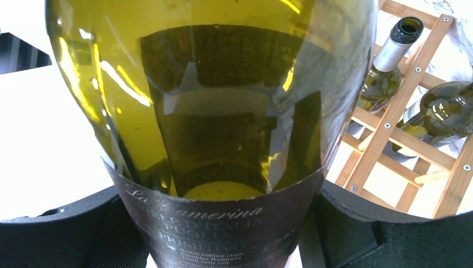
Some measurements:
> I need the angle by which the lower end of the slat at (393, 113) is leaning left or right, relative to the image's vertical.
29 deg left
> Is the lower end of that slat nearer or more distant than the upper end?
nearer
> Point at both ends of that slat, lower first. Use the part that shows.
(350, 191) and (448, 15)
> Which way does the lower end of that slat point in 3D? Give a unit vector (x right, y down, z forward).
x=-0.56, y=0.81, z=-0.18
